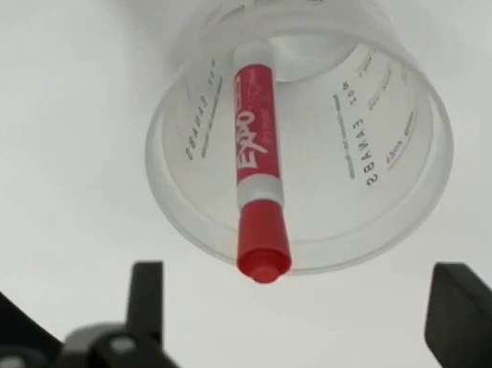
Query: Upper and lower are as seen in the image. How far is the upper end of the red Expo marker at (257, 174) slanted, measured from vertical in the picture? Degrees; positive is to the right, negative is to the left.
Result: -4
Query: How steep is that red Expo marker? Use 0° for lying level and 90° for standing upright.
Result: 86 deg.
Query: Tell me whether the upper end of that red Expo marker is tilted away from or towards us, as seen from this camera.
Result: Away.
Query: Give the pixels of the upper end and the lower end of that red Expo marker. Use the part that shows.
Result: (251, 63) and (264, 283)
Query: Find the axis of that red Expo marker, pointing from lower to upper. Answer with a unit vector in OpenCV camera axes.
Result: (-0.03, -0.68, 0.74)
